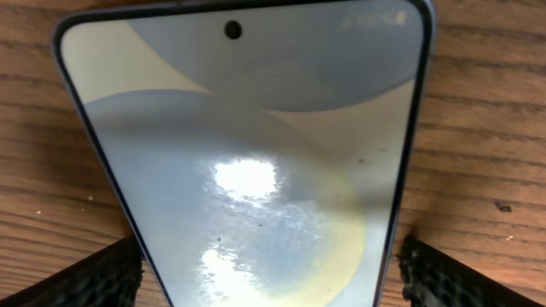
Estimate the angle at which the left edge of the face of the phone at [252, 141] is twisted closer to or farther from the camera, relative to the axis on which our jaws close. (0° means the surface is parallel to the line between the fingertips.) 0 degrees
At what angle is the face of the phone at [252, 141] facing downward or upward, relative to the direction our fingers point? 4 degrees down
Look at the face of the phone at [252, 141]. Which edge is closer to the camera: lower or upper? upper
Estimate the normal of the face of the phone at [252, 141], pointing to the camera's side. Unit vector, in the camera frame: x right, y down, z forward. x=0.00, y=0.49, z=-0.87
